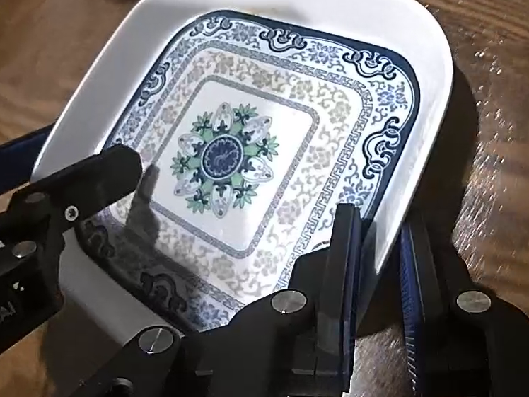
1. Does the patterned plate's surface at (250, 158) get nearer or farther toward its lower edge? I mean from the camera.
nearer
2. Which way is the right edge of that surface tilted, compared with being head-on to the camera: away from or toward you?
toward
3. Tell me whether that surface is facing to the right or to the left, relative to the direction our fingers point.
left
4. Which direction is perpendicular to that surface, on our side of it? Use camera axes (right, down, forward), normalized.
(-0.41, -0.24, -0.88)
